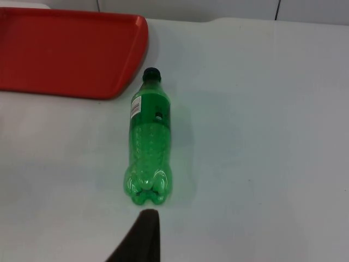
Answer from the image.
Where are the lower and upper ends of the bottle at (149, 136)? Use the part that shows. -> (149, 204) and (149, 67)
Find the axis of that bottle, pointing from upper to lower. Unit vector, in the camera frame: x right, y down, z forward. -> (0.04, 0.79, -0.61)
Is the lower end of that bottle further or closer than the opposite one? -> closer
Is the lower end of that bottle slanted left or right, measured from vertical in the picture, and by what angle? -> 0°
